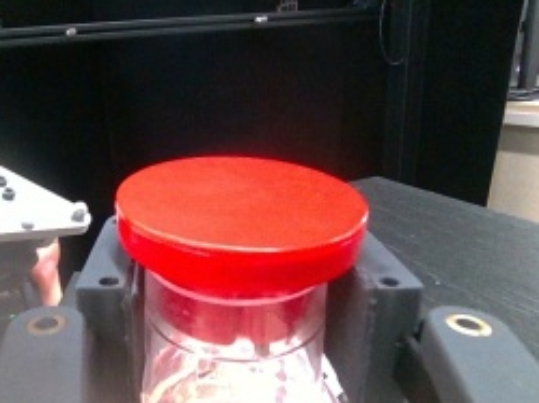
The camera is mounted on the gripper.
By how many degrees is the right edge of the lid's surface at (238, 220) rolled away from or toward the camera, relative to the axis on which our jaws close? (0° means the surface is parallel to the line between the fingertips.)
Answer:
Away by 1 degree
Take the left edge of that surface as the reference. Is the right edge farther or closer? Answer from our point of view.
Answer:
Farther
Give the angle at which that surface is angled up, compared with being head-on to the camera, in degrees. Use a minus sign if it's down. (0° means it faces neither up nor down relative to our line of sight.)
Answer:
65
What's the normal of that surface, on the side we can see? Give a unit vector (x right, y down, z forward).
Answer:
(0.10, -0.92, -0.37)
